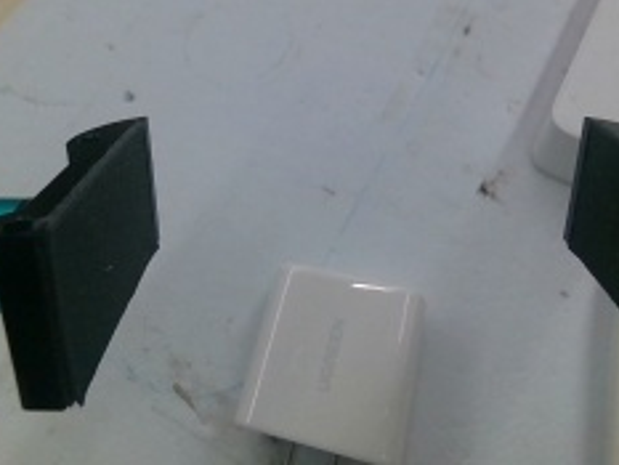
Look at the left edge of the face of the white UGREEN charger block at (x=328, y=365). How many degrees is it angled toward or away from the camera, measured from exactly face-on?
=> 5° away from the camera
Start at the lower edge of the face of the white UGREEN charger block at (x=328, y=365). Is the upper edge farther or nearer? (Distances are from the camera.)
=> farther
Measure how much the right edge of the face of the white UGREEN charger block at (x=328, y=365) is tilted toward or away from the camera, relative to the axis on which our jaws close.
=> 6° toward the camera
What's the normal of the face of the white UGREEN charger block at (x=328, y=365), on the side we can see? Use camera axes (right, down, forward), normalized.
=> x=-0.11, y=-0.37, z=-0.92
